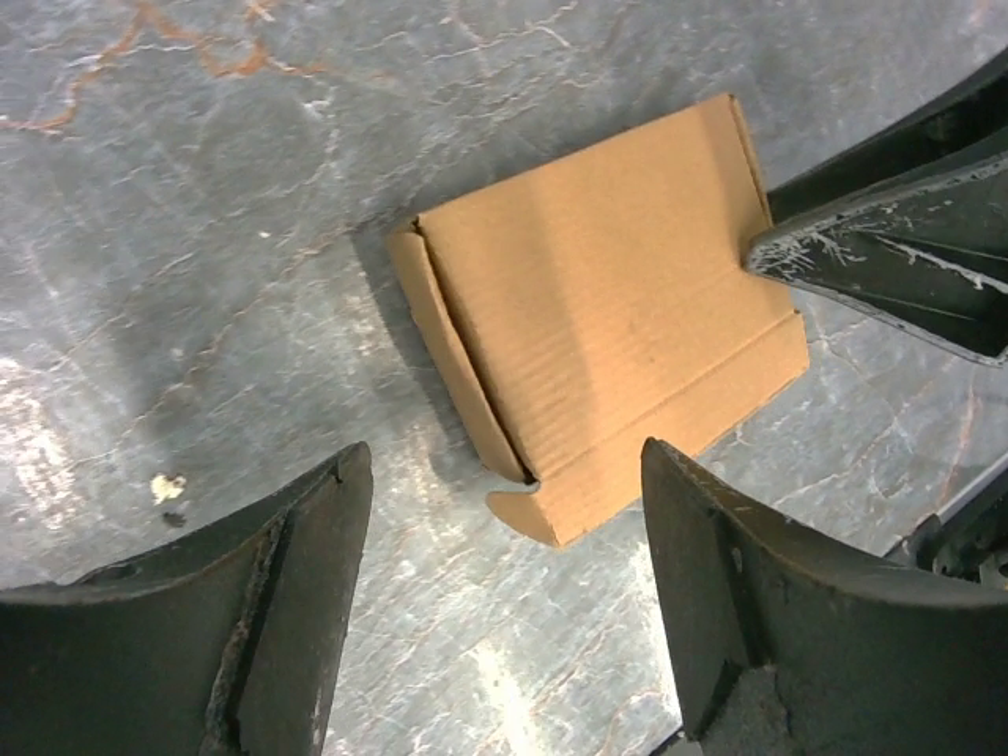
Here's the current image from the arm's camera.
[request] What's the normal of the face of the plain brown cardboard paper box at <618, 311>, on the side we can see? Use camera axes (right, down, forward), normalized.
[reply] (0.43, 0.02, -0.90)
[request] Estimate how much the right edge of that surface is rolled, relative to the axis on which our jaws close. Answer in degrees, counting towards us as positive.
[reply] -26
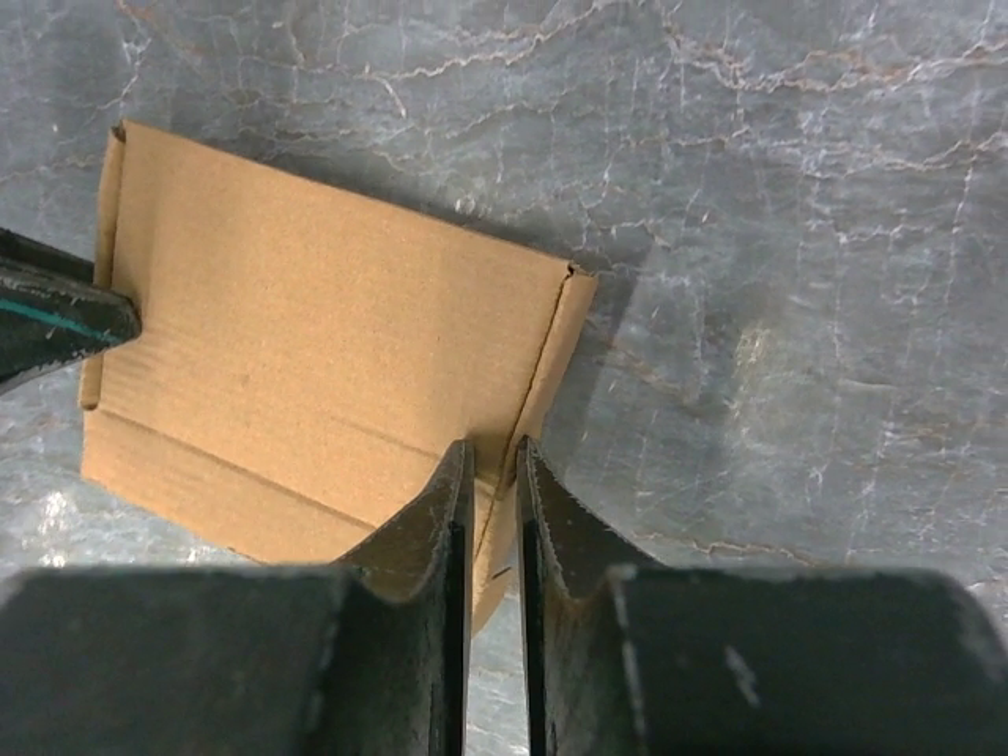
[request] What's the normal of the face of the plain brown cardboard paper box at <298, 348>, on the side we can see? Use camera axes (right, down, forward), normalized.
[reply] (-0.27, 0.19, -0.95)
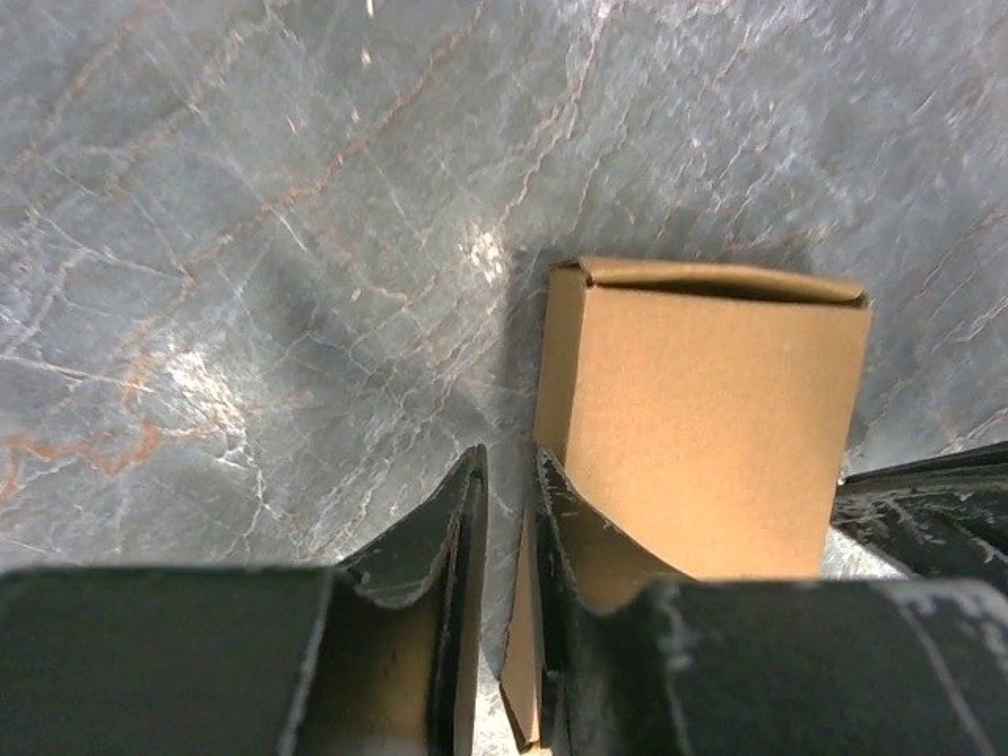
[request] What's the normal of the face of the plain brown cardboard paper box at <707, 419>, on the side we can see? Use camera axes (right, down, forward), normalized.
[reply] (0.25, 0.23, -0.94)
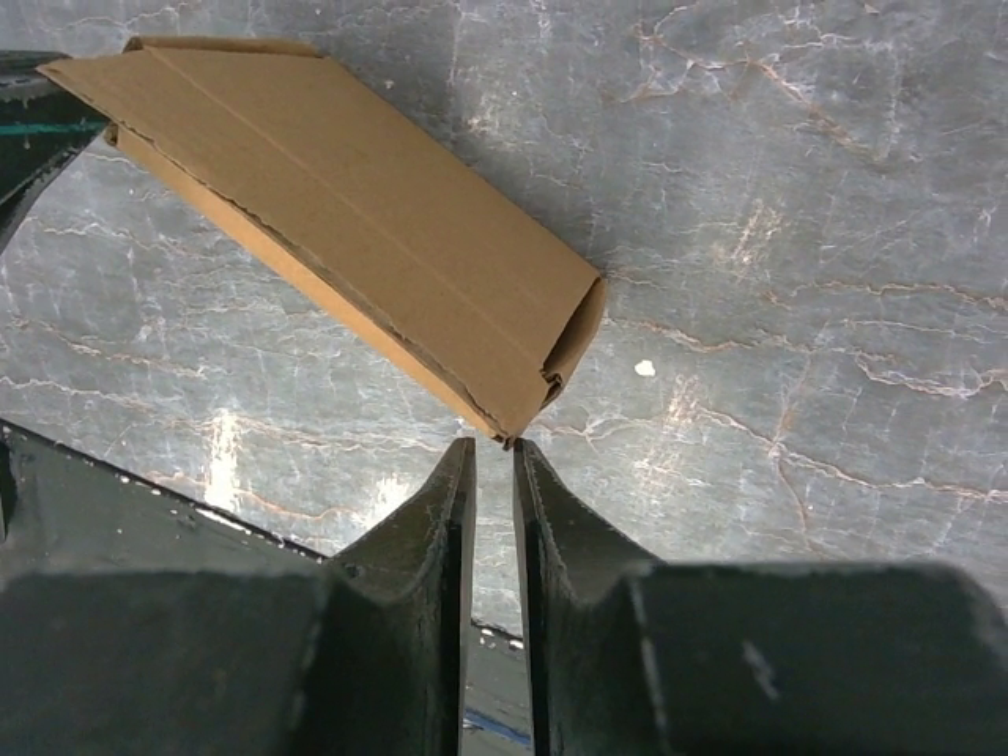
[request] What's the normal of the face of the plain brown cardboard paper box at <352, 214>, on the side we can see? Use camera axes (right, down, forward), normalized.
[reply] (0.54, -0.55, -0.63)
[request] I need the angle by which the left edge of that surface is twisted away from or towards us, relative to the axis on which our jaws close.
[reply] Towards us by 33°
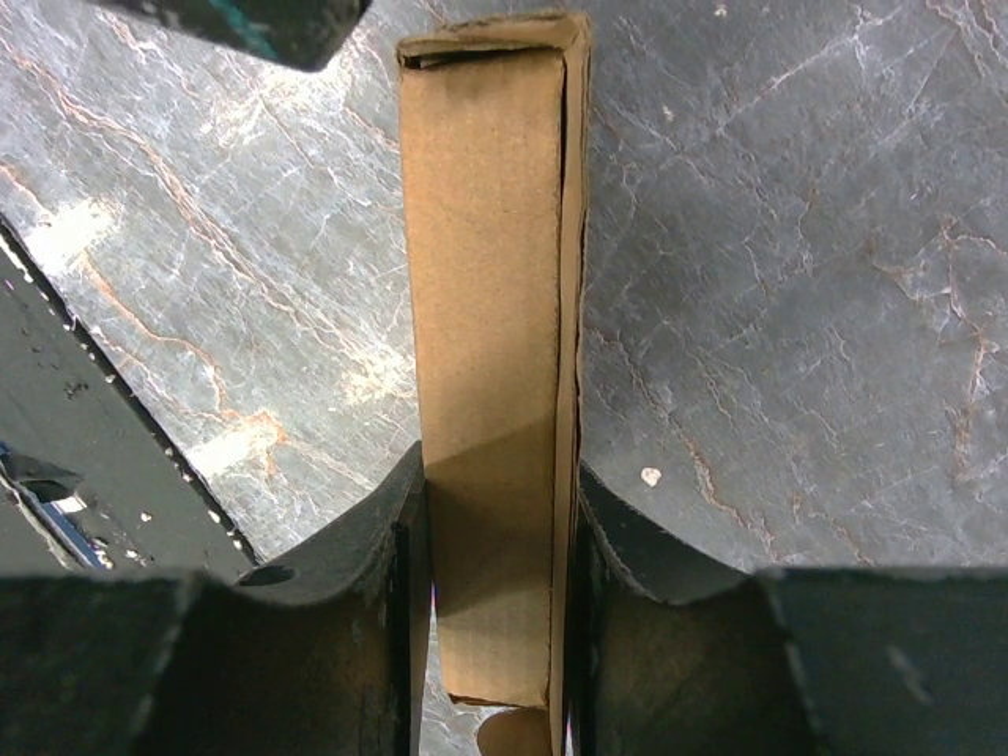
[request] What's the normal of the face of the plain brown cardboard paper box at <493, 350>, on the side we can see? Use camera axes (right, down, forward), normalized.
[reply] (-0.20, 0.37, -0.90)
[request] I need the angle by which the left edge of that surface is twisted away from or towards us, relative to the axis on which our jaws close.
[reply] Away from us by 13°
